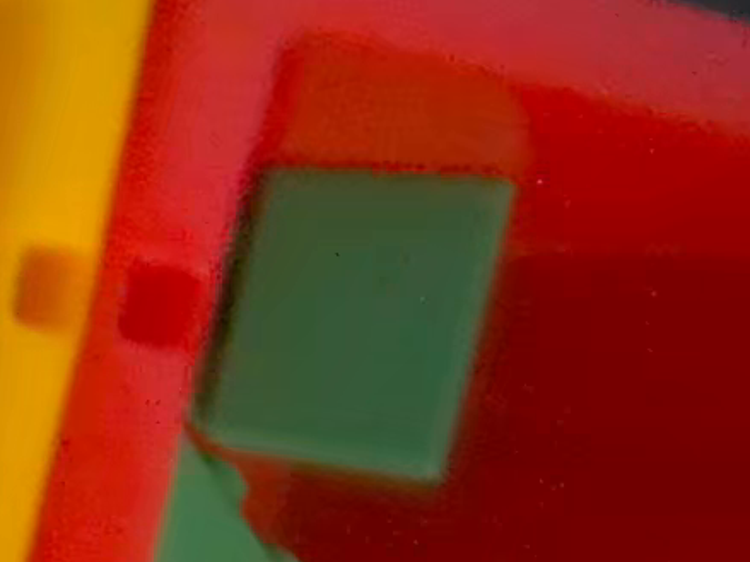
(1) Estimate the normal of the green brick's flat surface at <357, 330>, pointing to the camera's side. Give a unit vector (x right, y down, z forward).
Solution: [0.00, -0.15, -0.99]
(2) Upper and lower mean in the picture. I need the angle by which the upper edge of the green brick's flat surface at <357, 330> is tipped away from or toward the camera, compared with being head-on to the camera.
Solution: away by 7 degrees
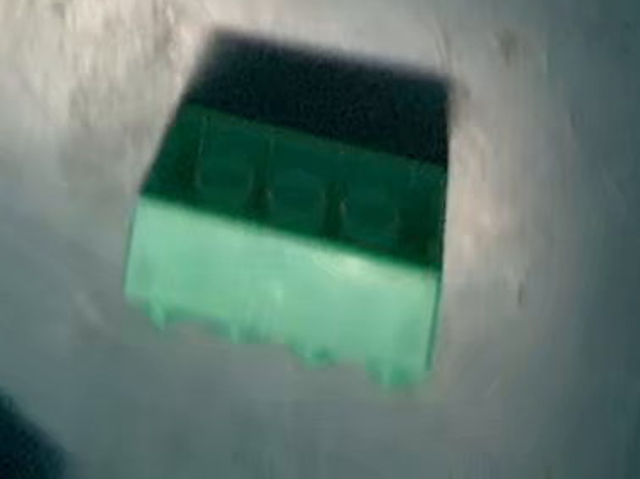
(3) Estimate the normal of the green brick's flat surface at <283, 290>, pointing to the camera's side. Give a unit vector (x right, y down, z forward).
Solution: [-0.13, 0.54, -0.83]
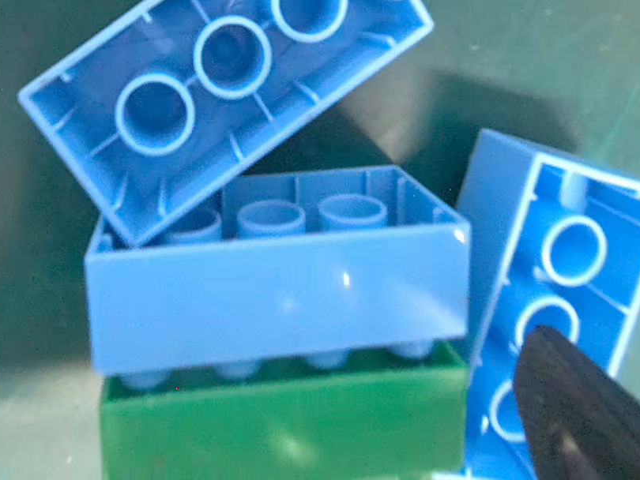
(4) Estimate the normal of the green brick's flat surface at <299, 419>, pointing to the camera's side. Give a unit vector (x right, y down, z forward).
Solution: [0.22, 0.47, -0.86]
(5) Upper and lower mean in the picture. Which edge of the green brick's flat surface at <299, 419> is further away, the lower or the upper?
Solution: lower
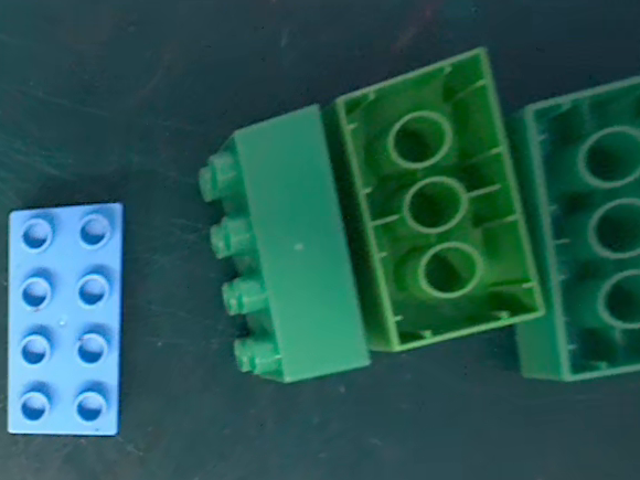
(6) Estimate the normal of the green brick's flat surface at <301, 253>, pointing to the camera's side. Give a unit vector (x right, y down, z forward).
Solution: [0.24, -0.08, -0.97]
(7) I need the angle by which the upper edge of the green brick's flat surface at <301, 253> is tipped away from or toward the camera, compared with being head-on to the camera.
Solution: away by 4 degrees
